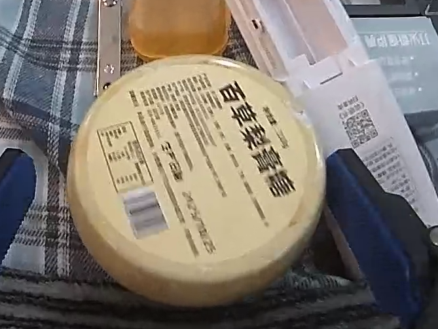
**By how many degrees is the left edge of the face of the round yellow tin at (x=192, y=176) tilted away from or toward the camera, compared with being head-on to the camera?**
1° toward.

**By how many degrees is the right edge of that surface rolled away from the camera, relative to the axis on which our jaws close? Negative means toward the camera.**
-1

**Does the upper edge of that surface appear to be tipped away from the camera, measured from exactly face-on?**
Yes.

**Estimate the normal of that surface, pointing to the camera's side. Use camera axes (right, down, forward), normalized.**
[0.08, -0.35, -0.93]

